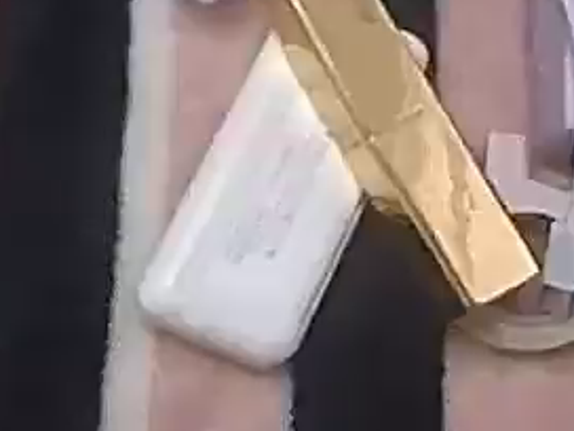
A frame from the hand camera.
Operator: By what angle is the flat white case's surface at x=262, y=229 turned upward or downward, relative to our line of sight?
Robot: 9 degrees up.
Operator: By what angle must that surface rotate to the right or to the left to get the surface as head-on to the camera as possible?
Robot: Turn it 5 degrees left.
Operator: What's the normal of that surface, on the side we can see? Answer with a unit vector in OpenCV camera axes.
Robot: (0.10, -0.16, -0.98)
